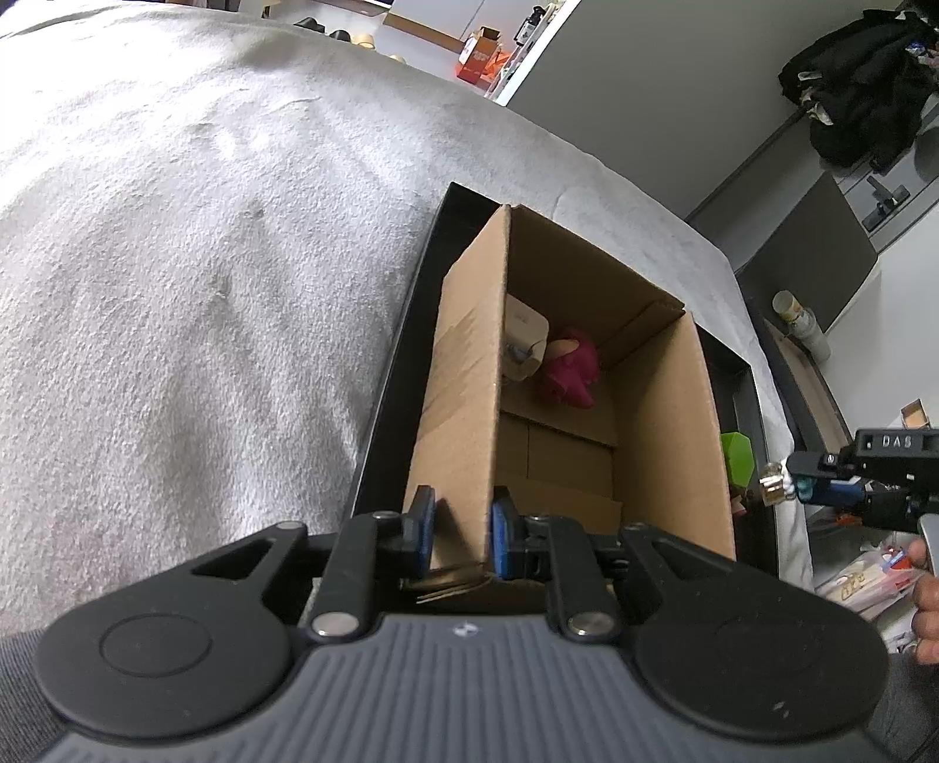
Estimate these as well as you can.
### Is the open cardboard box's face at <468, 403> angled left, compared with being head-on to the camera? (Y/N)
Y

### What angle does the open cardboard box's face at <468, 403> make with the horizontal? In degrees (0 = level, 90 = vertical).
85°.

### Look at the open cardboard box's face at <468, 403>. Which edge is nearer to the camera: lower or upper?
The lower edge.

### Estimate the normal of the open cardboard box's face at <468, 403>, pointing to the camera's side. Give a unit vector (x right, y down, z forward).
x=-0.86, y=-0.34, z=-0.39

